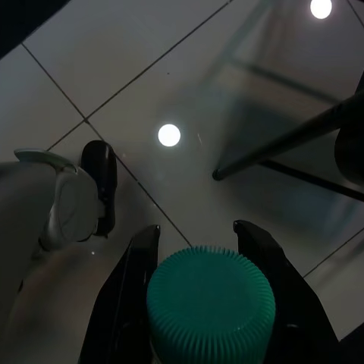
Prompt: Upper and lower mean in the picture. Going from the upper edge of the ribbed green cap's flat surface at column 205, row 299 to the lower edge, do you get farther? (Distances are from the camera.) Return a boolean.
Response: False

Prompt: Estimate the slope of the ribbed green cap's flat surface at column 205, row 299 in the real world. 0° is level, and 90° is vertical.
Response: 58°.

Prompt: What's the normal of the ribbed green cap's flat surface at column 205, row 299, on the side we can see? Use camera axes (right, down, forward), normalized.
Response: x=-0.05, y=-0.79, z=-0.61

